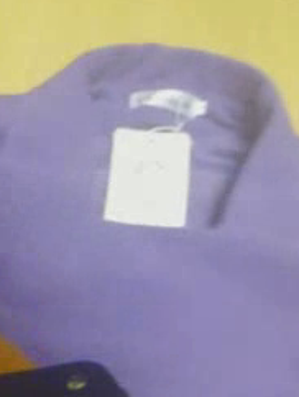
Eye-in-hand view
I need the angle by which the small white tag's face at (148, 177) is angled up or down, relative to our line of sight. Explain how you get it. Normal (right, down, forward): [0.30, -0.44, -0.85]
Result: 30 degrees up
